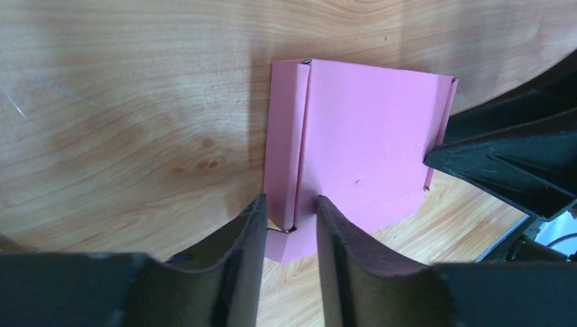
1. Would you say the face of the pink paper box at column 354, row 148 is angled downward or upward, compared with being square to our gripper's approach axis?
upward
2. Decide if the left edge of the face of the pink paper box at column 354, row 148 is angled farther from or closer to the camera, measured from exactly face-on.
closer to the camera
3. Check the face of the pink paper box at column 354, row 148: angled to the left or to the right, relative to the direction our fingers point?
to the right
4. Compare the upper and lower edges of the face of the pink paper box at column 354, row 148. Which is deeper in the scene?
the lower edge
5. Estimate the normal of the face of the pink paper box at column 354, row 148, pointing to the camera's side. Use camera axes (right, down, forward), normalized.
x=0.56, y=0.31, z=-0.77
